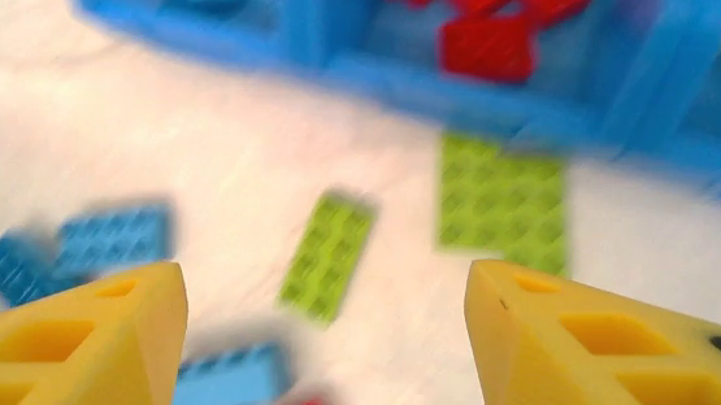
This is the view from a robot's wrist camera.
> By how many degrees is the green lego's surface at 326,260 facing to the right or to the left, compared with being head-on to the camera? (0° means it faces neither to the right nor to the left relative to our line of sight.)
to the left by 13°
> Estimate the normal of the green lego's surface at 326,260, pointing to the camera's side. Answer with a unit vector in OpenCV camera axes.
x=-0.17, y=-0.12, z=-0.98
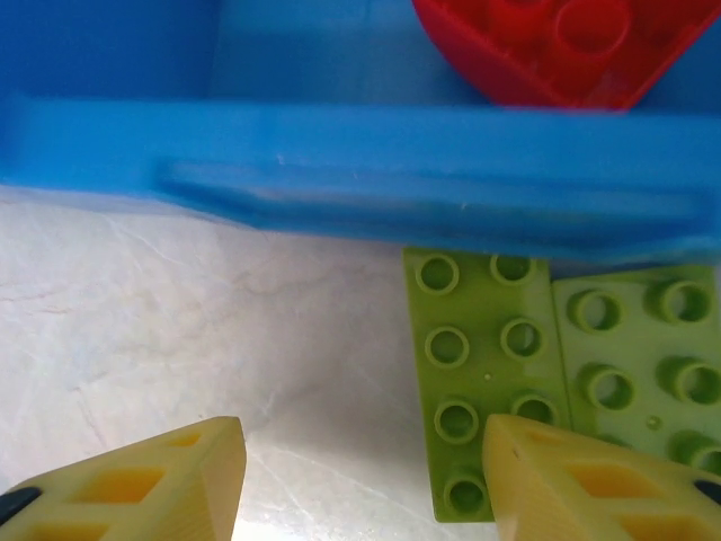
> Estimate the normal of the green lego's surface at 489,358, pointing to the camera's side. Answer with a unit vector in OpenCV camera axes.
x=-0.13, y=-0.04, z=-0.99
